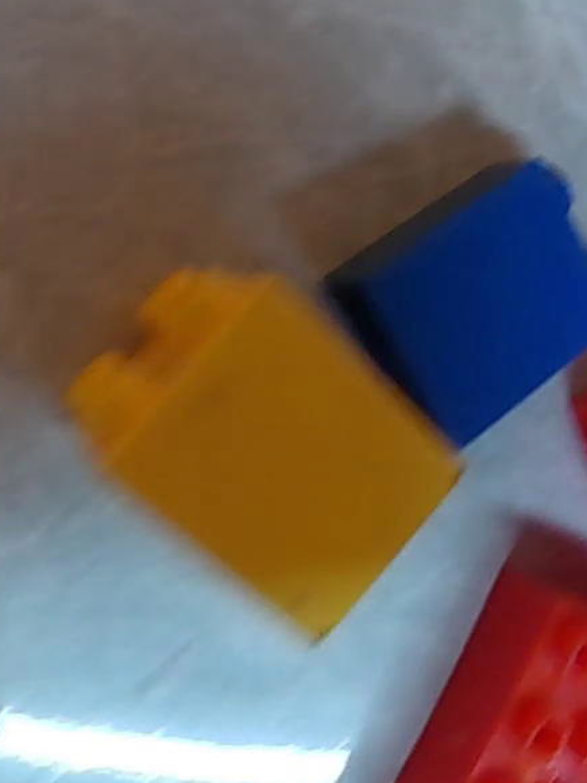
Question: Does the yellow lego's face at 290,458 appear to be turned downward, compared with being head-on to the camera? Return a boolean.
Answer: True

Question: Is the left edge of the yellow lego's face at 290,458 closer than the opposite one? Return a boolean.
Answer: True

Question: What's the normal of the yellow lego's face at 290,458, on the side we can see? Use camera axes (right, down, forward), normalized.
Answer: x=0.33, y=0.12, z=-0.94

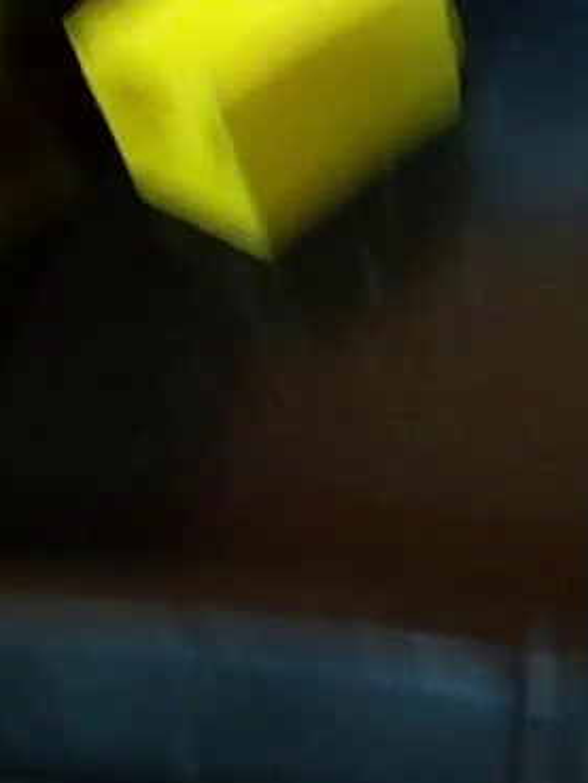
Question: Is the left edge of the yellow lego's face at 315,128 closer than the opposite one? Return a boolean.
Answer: True

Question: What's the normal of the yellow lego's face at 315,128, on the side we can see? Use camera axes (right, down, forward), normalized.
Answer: x=0.65, y=0.44, z=-0.62

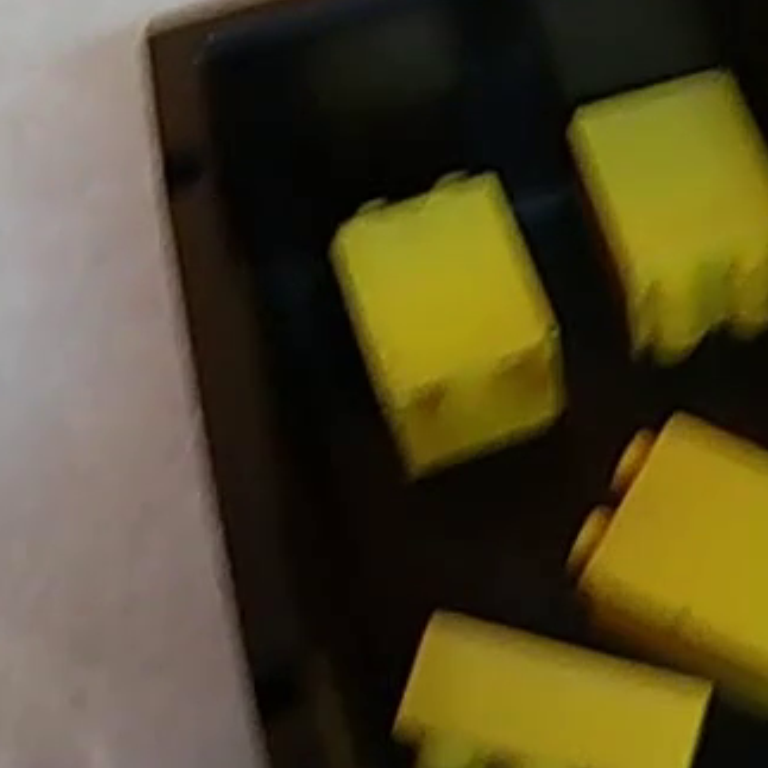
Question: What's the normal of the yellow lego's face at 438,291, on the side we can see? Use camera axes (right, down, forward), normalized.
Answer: x=-0.16, y=-0.45, z=-0.88

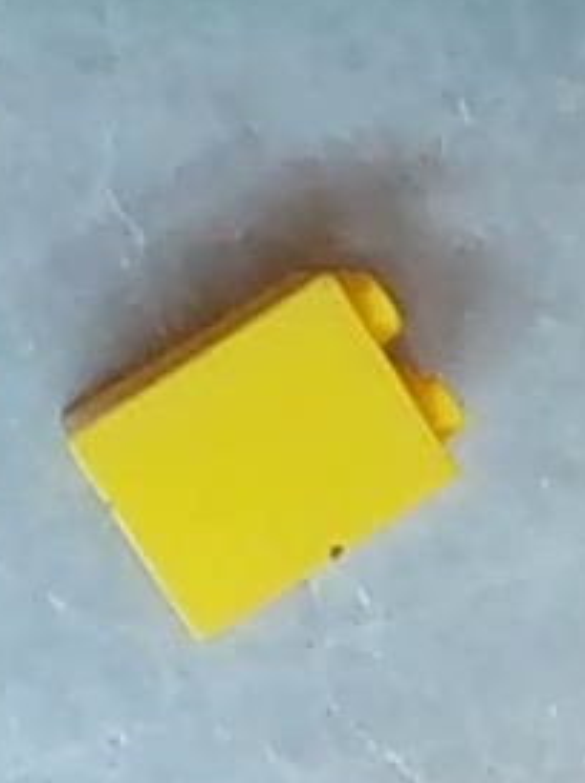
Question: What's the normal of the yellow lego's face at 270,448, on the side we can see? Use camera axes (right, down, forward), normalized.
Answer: x=0.13, y=0.08, z=-0.99

